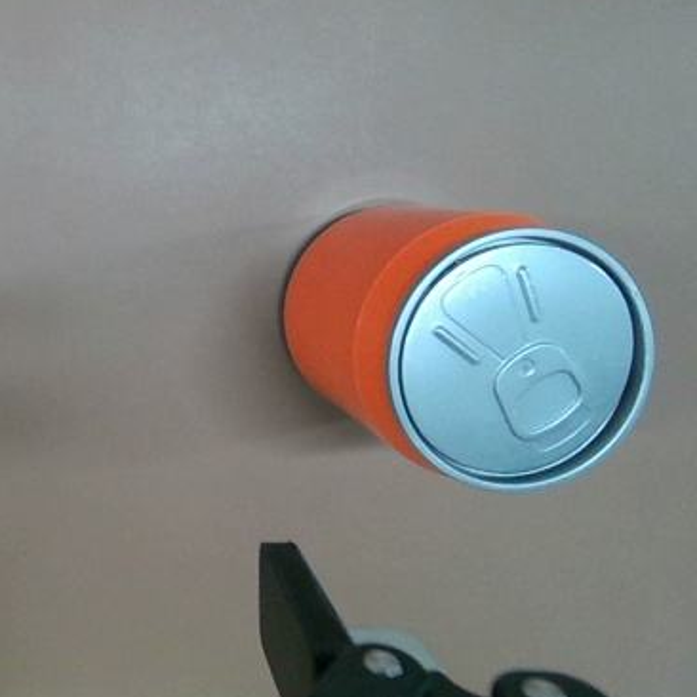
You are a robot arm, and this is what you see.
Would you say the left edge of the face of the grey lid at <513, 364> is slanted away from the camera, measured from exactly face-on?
No
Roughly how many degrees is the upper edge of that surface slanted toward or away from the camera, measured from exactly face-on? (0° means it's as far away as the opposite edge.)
15 deg toward the camera
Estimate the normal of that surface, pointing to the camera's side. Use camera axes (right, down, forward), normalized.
[0.34, 0.20, -0.92]
